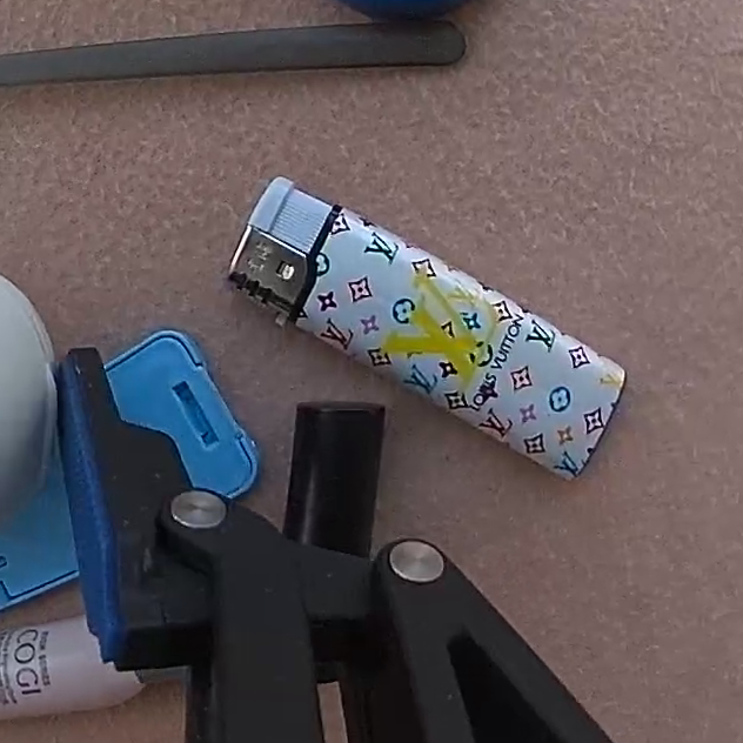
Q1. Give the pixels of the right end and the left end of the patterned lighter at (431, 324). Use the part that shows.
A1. (606, 430) and (247, 222)

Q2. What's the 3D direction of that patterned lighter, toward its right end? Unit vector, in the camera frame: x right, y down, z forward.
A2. x=0.86, y=0.50, z=0.06

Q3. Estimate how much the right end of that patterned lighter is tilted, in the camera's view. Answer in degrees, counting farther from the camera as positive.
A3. 6

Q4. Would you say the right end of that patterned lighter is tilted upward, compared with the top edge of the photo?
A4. no

